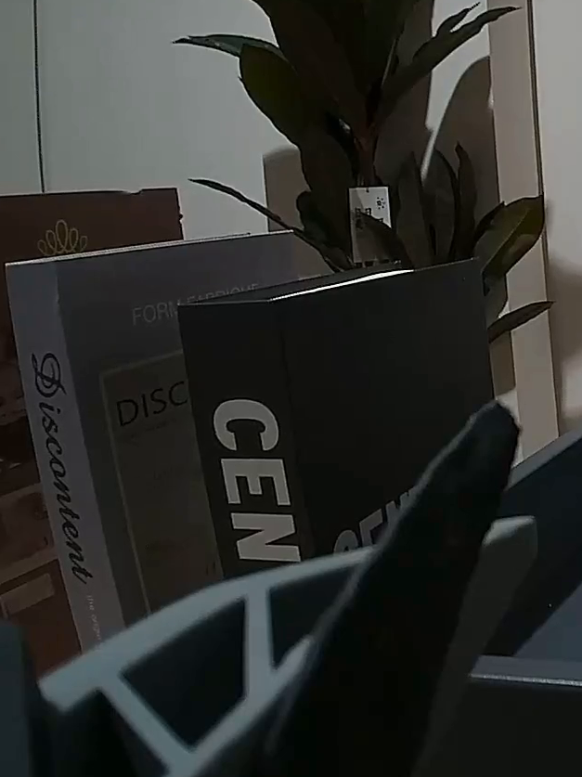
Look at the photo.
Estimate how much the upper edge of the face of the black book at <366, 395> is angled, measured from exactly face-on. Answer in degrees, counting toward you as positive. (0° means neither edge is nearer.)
0
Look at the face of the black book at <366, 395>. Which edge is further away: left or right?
the right edge
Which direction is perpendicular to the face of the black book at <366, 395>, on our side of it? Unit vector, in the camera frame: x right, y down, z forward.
[0.78, 0.00, -0.62]
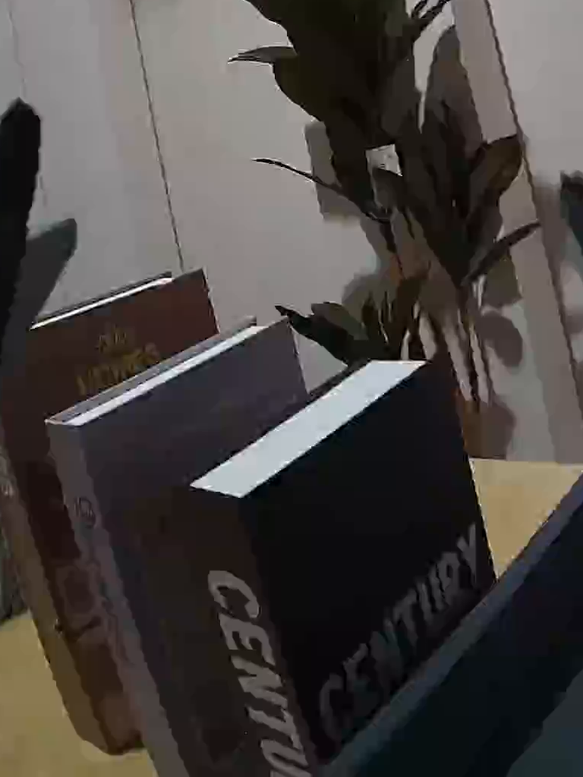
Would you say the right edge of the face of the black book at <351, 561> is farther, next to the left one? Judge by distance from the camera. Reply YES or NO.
YES
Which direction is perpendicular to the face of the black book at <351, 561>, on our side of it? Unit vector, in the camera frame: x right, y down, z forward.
[0.72, 0.04, -0.69]
